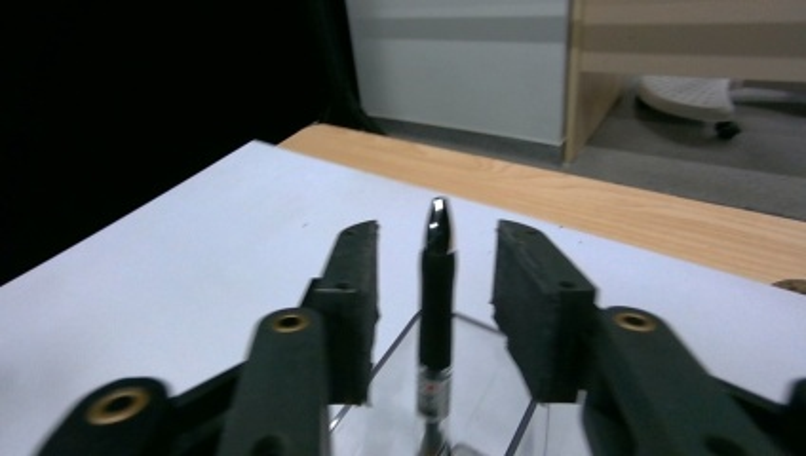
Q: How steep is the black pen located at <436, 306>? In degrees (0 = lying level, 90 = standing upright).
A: 63 degrees
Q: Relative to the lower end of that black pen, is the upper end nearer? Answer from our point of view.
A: Yes
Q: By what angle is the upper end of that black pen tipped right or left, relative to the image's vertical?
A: 1 degree right
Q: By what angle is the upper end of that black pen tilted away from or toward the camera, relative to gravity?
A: 25 degrees away
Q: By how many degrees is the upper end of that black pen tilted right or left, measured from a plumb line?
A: 13 degrees right
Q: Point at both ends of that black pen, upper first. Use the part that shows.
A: <437, 198> and <434, 424>
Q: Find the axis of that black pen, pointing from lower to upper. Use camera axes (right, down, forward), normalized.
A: [0.00, -0.97, -0.22]
